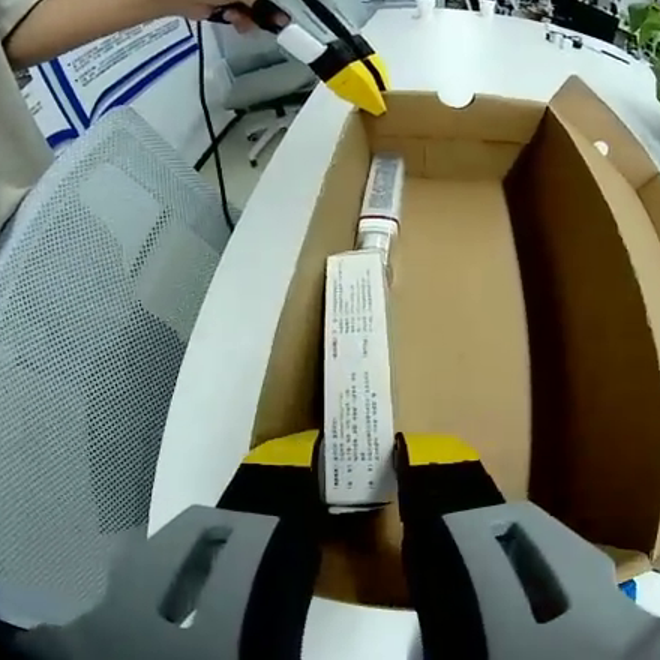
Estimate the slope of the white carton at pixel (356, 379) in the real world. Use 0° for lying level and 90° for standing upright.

3°

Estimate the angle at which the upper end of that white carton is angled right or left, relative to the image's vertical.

1° left

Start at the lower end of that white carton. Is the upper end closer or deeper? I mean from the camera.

deeper

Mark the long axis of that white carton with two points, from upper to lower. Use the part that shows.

(354, 251) and (360, 506)

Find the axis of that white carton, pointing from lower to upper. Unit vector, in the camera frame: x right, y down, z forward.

[0.02, -0.88, 0.47]

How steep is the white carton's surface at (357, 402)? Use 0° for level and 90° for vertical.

4°

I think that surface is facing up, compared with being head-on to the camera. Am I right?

yes

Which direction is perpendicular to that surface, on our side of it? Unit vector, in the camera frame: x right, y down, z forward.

[-0.18, -0.47, -0.86]

